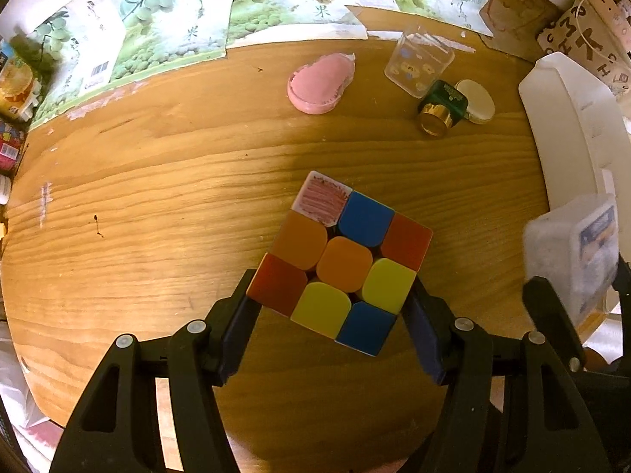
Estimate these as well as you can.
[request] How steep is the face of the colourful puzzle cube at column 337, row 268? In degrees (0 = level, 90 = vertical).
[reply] 4°
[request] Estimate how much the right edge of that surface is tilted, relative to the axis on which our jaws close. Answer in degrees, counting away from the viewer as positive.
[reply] 3
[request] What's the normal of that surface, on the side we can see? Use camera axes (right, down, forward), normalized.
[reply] x=0.01, y=-0.09, z=-1.00
